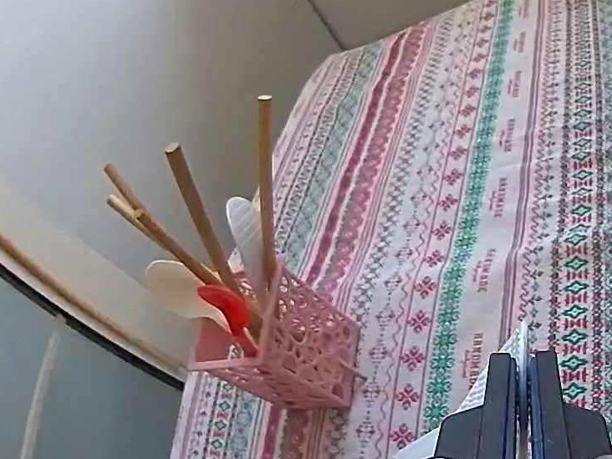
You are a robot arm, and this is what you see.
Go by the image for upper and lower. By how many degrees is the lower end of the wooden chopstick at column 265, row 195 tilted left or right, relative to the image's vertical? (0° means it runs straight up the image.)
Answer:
Right by 2°.
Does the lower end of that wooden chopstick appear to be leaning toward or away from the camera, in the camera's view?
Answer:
Away from the camera.
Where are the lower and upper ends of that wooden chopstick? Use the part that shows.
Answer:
column 273, row 295 and column 264, row 95
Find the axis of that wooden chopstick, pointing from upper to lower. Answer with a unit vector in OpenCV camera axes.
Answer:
x=0.02, y=0.87, z=0.49
